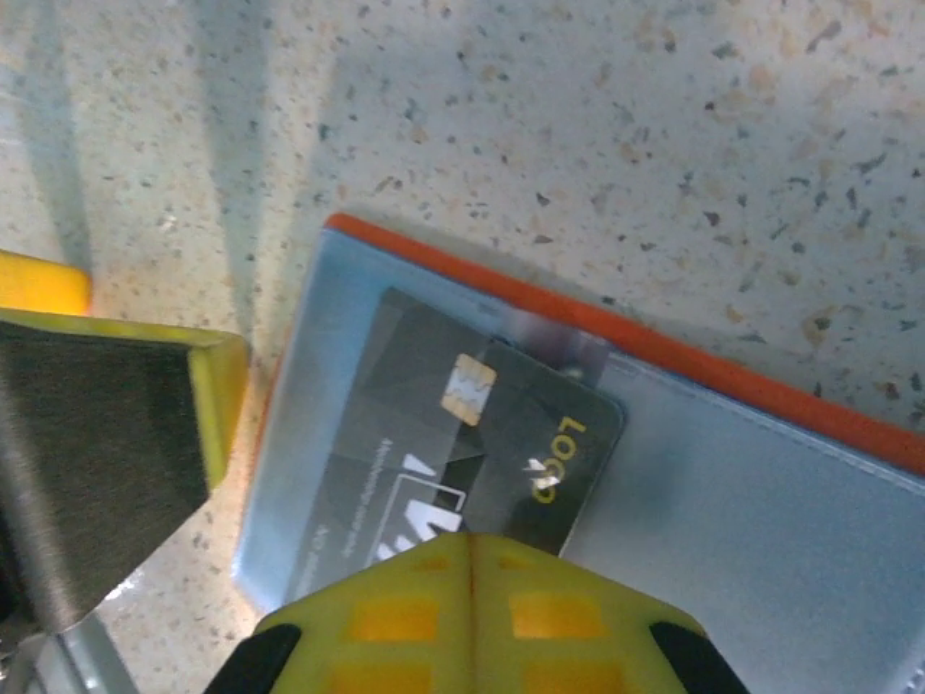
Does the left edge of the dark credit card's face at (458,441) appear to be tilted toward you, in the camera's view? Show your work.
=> Normal (right, down, forward): (-0.51, -0.02, -0.86)
Result: Nope
